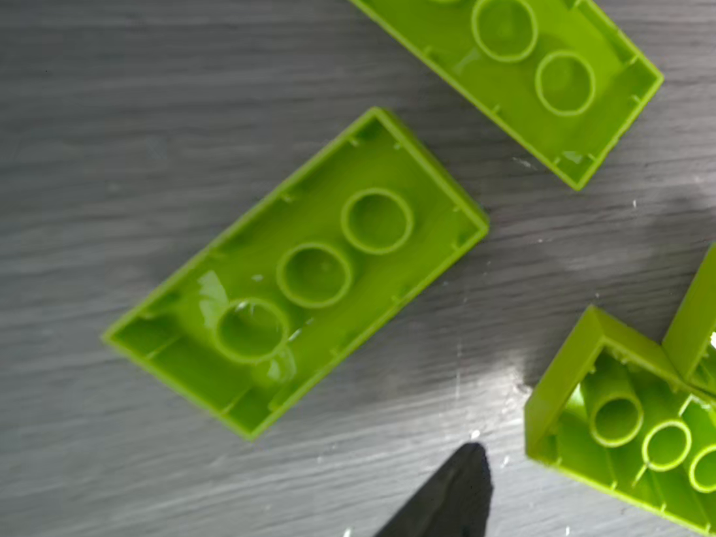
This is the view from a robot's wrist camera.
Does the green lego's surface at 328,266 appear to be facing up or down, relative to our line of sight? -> down
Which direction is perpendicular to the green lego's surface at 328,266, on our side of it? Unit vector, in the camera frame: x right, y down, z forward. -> [-0.27, 0.32, -0.91]
